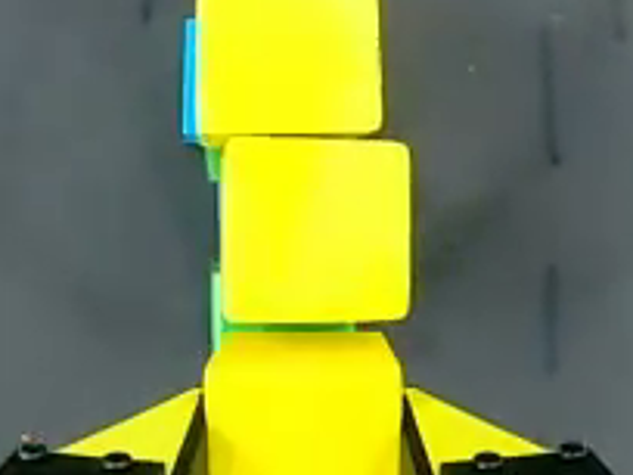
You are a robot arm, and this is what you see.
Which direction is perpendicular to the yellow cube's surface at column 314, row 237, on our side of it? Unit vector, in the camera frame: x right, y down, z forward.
[0.11, 0.07, -0.99]
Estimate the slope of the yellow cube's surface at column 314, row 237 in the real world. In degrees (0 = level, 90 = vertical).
3 degrees
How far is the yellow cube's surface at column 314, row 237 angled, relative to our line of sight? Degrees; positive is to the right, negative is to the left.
6
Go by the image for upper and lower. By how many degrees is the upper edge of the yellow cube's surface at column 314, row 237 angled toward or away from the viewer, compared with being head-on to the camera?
4 degrees toward
